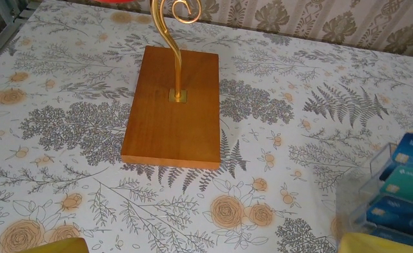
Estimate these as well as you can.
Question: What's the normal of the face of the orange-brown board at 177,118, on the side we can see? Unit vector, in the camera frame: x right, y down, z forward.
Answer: x=0.12, y=-0.62, z=-0.78

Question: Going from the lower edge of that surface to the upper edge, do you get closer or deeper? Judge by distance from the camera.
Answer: deeper

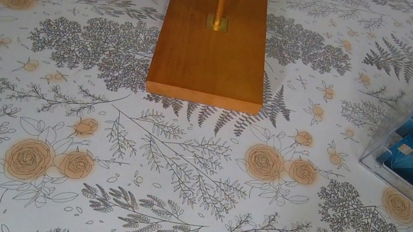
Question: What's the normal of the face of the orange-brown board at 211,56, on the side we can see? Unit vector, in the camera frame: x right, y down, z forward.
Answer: x=0.17, y=-0.56, z=-0.81

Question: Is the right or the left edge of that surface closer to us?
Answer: the left edge

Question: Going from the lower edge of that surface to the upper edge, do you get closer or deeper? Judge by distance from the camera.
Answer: deeper

